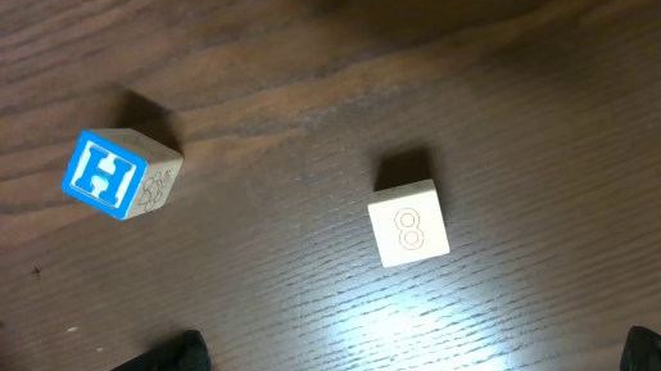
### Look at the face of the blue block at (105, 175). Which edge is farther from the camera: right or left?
left

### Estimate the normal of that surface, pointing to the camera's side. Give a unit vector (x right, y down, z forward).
x=-0.21, y=0.12, z=-0.97

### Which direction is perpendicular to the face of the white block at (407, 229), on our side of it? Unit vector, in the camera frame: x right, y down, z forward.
x=-0.21, y=0.16, z=-0.97

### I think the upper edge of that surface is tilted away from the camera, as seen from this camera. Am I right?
no

